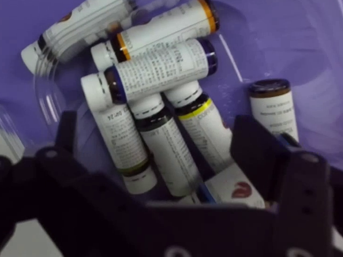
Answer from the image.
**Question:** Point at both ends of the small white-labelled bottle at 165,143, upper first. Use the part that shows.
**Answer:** 143,96 and 189,194

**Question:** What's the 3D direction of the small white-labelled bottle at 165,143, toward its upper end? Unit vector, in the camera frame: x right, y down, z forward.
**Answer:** [-0.39, -0.86, -0.34]

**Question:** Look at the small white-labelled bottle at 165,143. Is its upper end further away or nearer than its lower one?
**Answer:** Nearer

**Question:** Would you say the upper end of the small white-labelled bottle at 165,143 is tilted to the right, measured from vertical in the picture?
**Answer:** No

